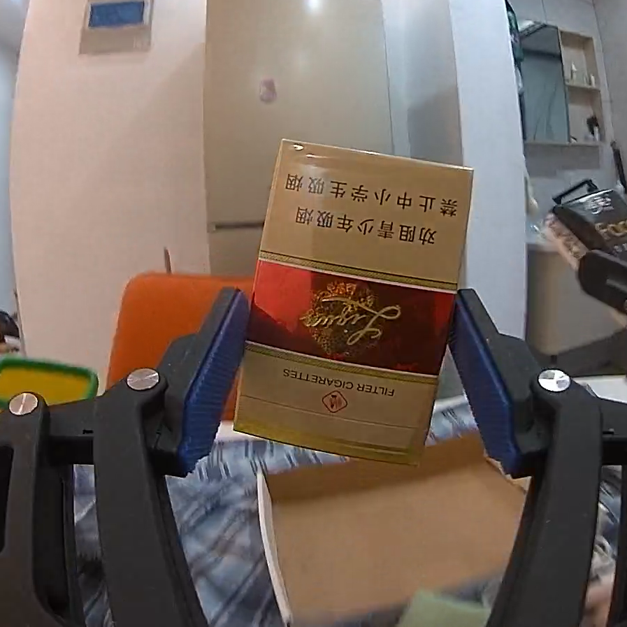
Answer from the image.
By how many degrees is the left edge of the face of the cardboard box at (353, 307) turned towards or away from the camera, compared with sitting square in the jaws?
Away from the camera by 5 degrees.
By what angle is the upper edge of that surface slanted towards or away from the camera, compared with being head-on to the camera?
Towards the camera by 8 degrees.
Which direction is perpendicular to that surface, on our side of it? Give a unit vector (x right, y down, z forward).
(-0.15, 0.14, -0.98)
